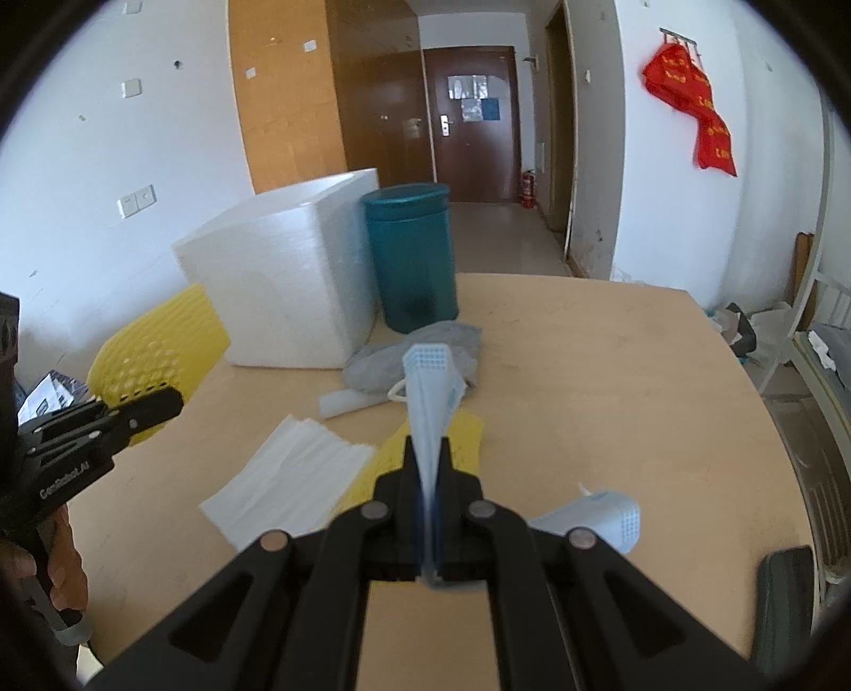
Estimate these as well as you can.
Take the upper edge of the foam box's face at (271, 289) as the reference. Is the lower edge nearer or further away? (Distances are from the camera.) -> Further away.
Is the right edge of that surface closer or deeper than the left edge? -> Closer.
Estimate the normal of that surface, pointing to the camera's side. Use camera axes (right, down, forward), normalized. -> x=-0.12, y=0.62, z=-0.77
